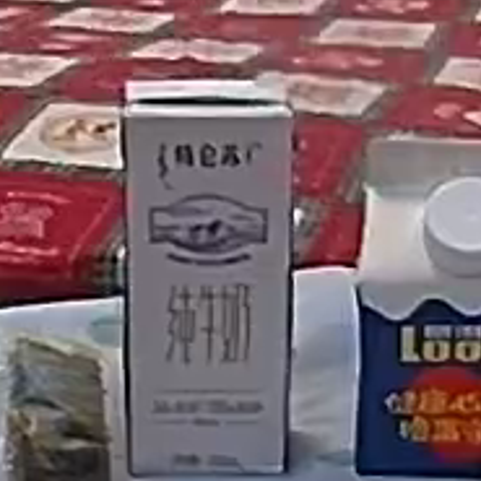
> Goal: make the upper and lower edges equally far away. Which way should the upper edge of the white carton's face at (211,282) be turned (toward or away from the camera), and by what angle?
turn it 22° away from the camera
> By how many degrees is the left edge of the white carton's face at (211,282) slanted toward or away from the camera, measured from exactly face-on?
1° toward
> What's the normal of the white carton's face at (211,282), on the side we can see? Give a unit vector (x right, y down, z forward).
[0.04, 0.35, -0.94]
